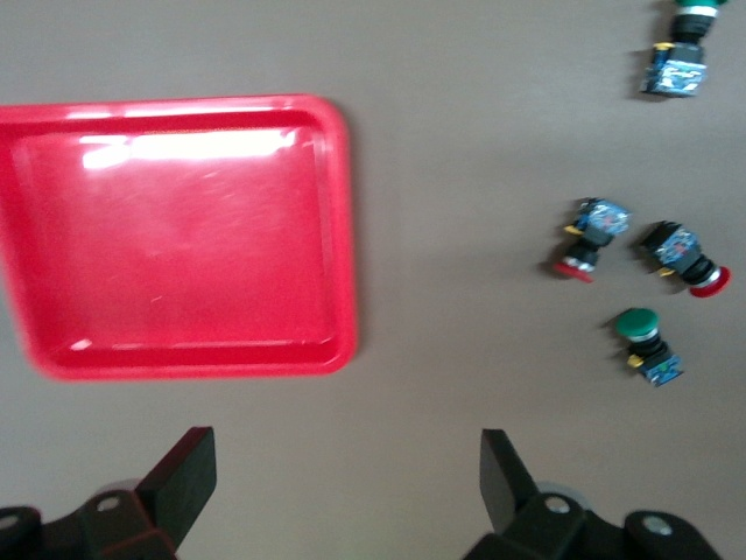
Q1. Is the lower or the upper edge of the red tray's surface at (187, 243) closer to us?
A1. the upper edge

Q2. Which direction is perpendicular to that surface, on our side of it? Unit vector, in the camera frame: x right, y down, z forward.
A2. [-0.01, 0.29, -0.96]

